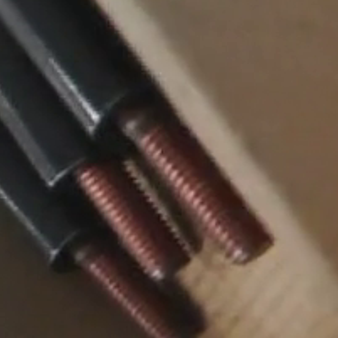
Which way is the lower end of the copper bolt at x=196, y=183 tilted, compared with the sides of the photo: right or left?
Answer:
right
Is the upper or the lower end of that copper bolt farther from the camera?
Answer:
upper
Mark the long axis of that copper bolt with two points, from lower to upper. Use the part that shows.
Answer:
x=256, y=257 and x=133, y=105
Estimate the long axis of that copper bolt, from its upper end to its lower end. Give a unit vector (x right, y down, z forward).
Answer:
[0.56, 0.77, -0.31]
